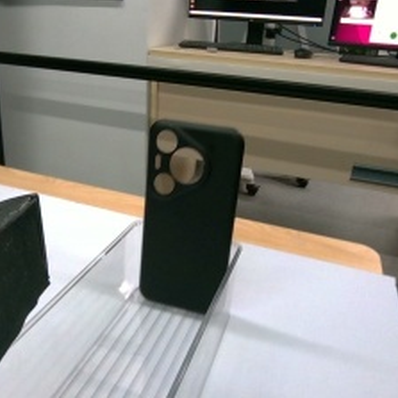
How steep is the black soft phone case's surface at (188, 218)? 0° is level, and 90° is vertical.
84 deg

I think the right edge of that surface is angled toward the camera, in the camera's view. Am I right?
Yes

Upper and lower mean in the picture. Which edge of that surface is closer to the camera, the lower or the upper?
Upper

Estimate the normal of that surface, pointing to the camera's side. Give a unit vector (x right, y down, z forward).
[-0.24, 0.29, -0.93]

